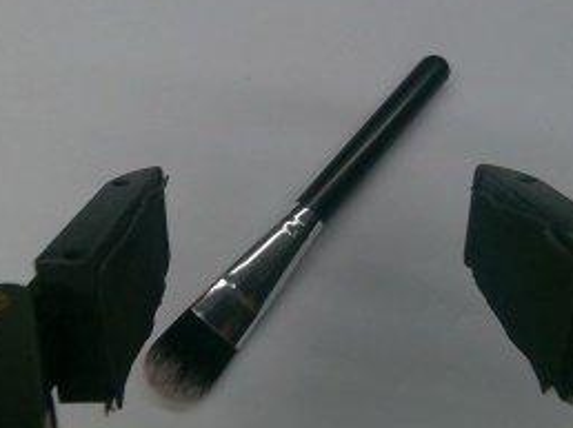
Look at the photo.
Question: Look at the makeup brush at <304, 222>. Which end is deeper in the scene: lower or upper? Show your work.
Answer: Ends: upper <441, 57>; lower <160, 393>
Axis, lower to upper (right, down, forward): (0.64, -0.75, 0.15)
Result: Upper

